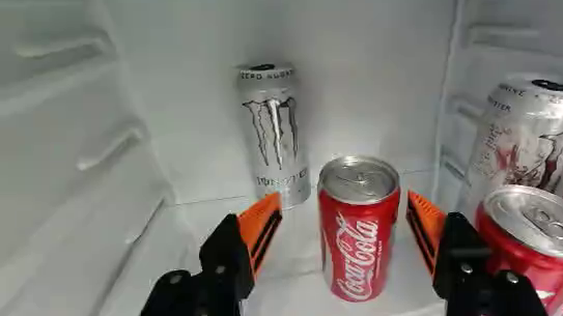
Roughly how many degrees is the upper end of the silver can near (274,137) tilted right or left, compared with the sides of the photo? 9° left.
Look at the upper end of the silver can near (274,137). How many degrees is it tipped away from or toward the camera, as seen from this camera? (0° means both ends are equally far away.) 28° toward.
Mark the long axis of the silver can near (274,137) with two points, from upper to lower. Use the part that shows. (262,63) and (285,207)
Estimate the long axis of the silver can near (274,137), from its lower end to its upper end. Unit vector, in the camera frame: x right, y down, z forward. x=-0.13, y=-0.86, z=-0.50
